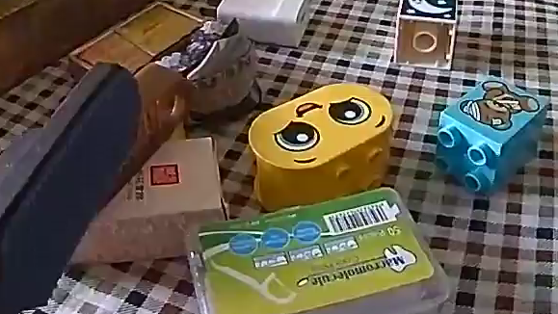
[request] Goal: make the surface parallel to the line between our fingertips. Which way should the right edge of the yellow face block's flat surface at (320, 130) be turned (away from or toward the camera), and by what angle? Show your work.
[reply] Normal (right, down, forward): (-0.04, -0.70, -0.71)
Line between the fingertips: (0.99, 0.04, -0.16)
Result: turn it 3° toward the camera
